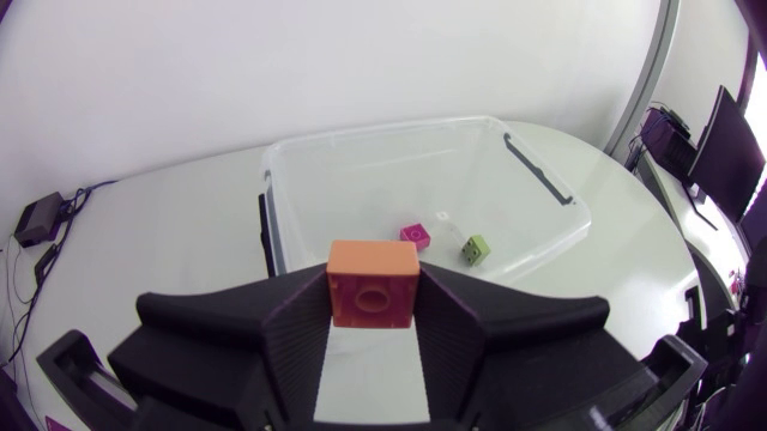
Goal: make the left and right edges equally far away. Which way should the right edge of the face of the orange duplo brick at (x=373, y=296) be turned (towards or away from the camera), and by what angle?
turn it 2° away from the camera
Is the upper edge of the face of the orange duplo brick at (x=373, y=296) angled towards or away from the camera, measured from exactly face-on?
towards the camera
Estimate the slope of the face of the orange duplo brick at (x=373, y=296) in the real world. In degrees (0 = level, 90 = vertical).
67°
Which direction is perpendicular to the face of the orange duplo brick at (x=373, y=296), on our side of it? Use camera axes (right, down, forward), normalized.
[0.01, 0.46, -0.89]
